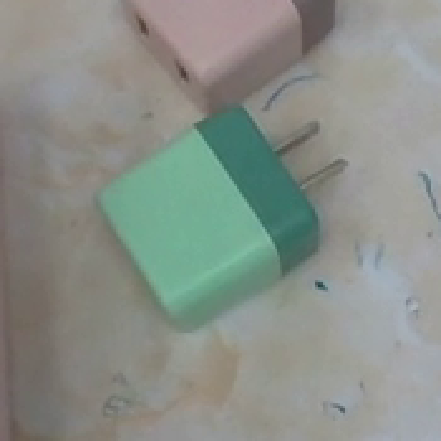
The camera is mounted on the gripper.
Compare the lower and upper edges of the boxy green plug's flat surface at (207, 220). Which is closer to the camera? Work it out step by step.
Normal (right, down, forward): [-0.10, -0.36, -0.93]
Result: the lower edge
